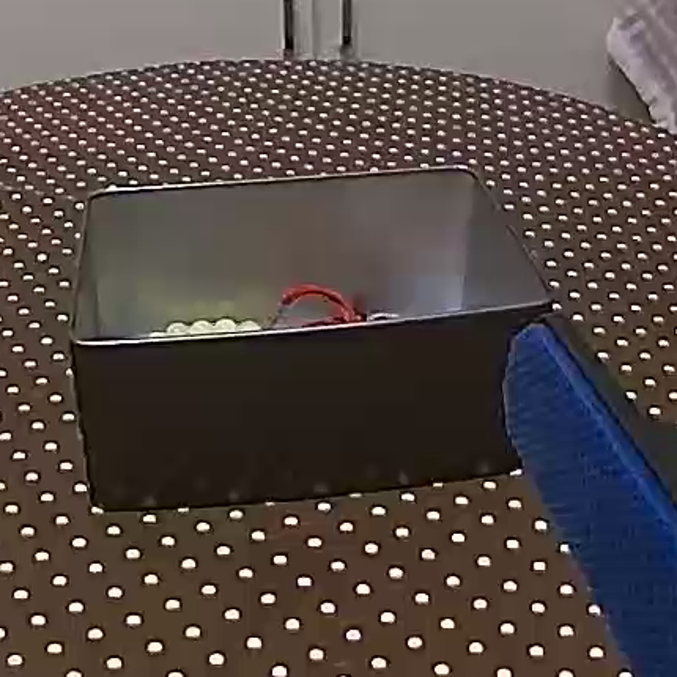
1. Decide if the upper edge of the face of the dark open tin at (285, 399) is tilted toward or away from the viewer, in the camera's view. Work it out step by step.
Normal (right, down, forward): x=0.17, y=0.58, z=-0.80
Result: Toward
